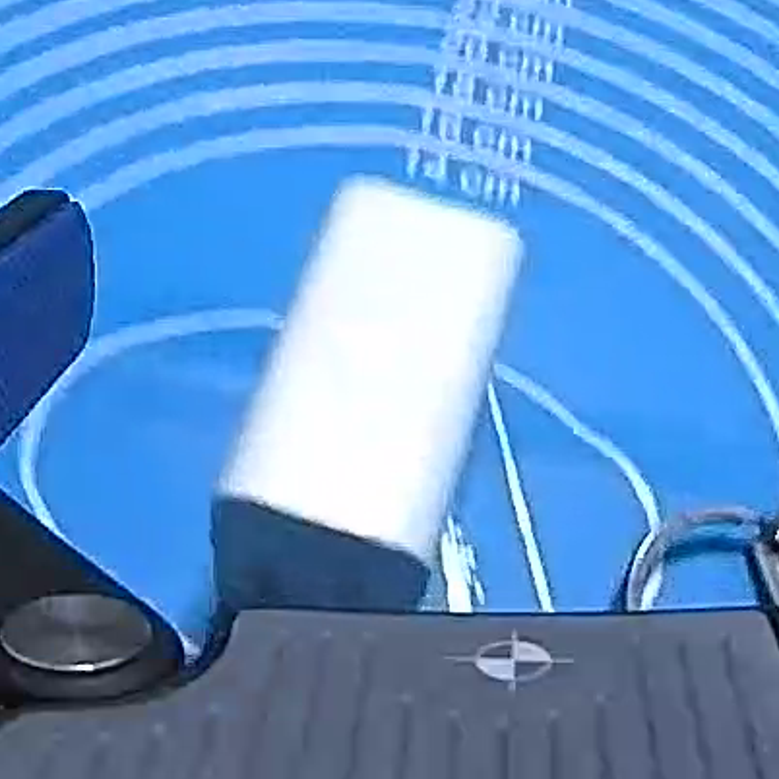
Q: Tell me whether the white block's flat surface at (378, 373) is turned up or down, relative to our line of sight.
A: Up
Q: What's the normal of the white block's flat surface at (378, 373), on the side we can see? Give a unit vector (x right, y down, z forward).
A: [0.08, -0.44, -0.89]
